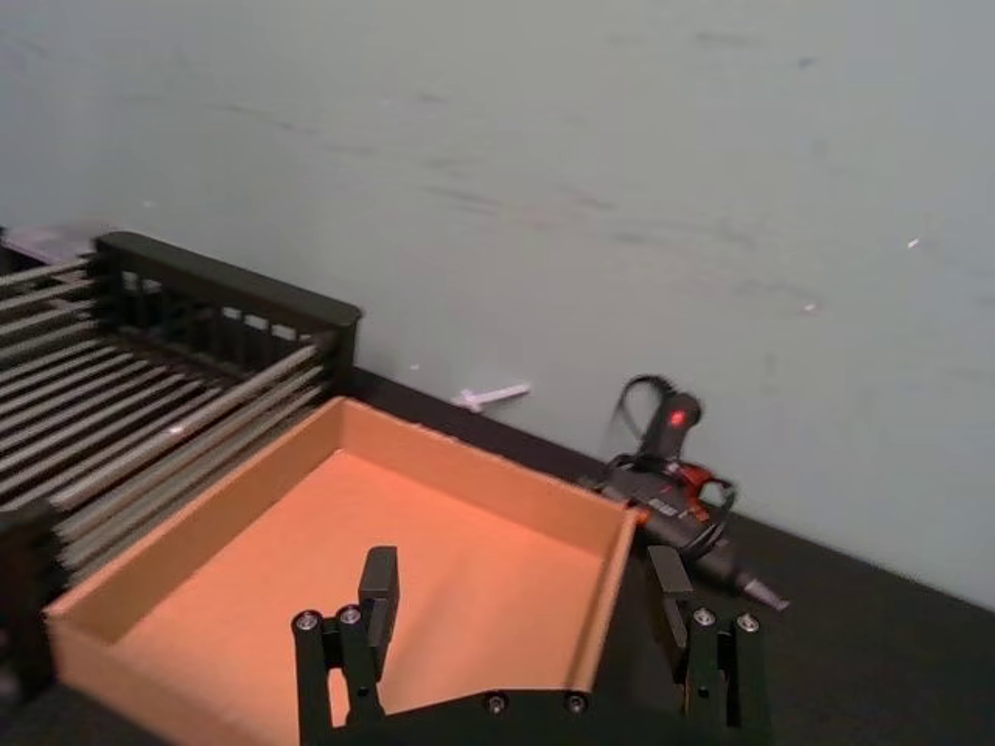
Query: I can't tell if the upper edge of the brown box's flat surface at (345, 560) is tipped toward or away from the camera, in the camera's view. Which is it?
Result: Away
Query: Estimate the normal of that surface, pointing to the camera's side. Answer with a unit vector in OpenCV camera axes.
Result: x=0.18, y=-0.87, z=-0.46
